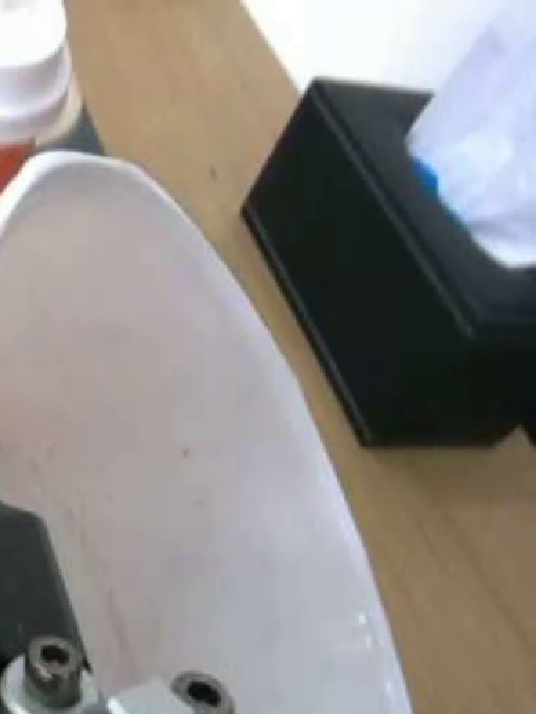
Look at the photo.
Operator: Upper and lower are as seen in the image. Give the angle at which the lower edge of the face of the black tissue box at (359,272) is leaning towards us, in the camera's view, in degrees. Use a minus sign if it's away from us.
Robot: 6
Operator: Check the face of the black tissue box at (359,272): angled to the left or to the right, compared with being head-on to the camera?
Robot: left
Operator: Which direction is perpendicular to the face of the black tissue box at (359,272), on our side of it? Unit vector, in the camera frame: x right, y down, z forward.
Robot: x=-0.71, y=-0.03, z=-0.71
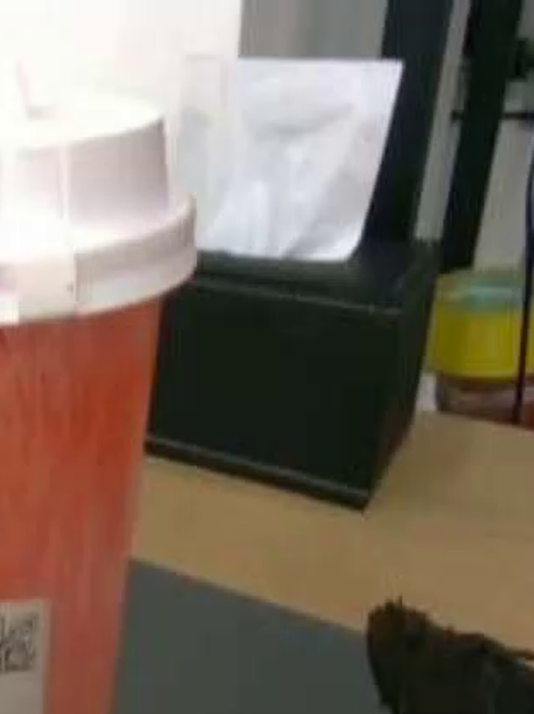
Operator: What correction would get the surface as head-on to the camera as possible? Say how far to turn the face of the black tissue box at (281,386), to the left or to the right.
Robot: turn it 15° right
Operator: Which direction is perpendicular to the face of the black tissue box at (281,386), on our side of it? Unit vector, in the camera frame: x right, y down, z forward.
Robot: x=-0.26, y=0.21, z=-0.94
